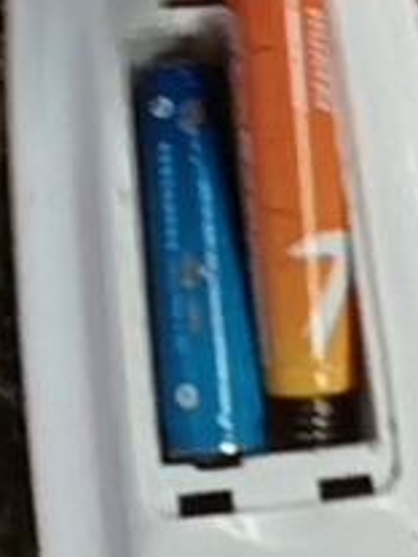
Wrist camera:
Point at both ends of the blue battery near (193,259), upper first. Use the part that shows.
(170,62) and (219,457)

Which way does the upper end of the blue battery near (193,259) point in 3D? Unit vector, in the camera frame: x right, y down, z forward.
(-0.13, -0.97, 0.23)

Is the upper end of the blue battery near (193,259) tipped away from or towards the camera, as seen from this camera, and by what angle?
15° away.

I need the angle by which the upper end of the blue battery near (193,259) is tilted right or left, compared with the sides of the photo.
7° left.

